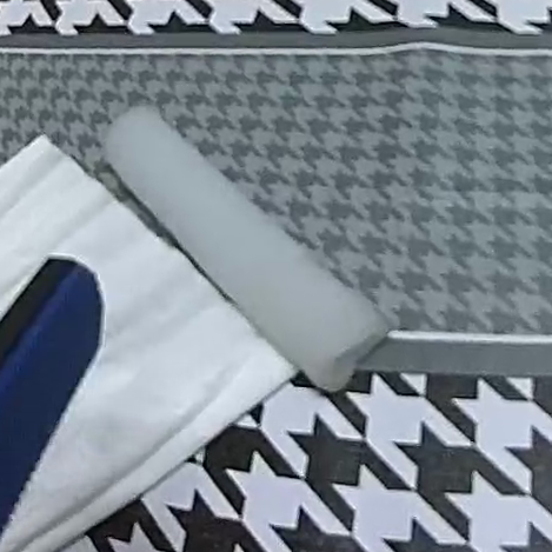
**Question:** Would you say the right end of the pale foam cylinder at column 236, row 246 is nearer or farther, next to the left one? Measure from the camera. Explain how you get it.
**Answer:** Ends: right column 364, row 364; left column 115, row 122
Axis, left to right (right, down, forward): [0.62, 0.59, -0.51]
Result: nearer

